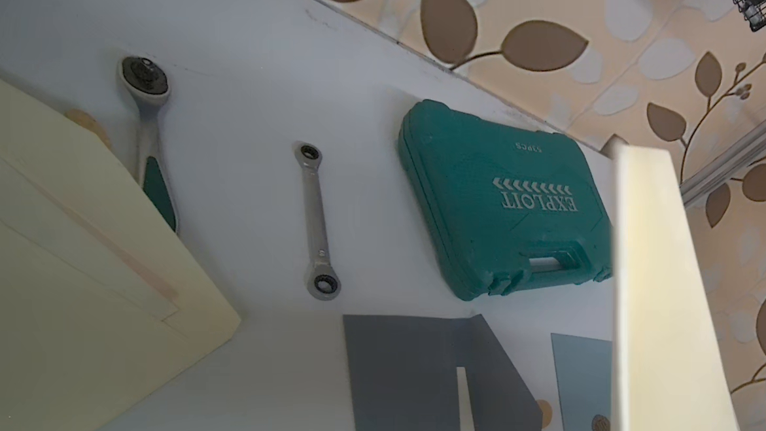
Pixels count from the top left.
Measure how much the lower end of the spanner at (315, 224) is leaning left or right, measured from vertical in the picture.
Right by 7 degrees
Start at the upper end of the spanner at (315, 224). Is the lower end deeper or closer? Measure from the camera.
Closer
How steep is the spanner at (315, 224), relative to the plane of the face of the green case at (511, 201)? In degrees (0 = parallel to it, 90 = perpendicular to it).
2 degrees
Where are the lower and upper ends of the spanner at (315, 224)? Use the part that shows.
(324, 300) and (306, 143)
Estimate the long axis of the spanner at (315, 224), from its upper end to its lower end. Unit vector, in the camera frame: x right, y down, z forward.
(0.09, 0.82, -0.56)
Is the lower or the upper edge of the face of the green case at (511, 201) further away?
Upper
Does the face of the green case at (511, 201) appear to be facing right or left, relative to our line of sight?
Right
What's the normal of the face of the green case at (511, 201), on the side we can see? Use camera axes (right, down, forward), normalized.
(0.35, -0.52, -0.78)
